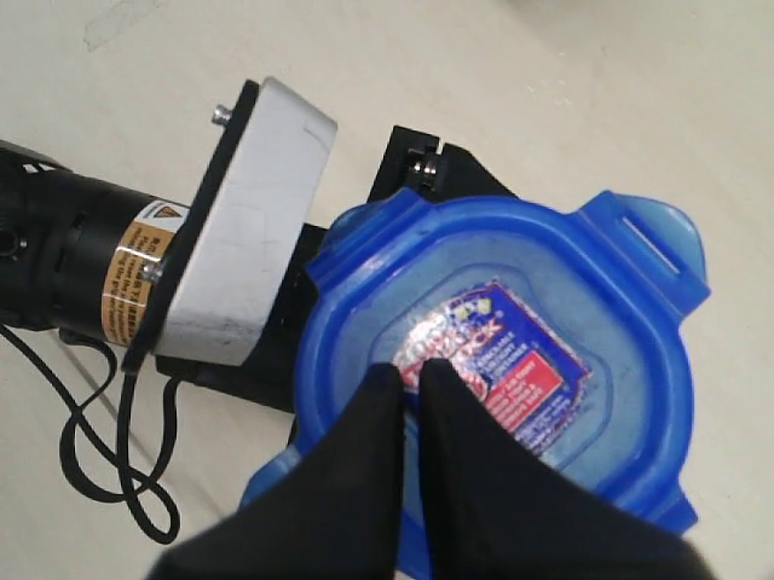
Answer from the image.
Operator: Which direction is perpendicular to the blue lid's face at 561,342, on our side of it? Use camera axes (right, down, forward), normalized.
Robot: [-0.08, -0.22, -0.97]
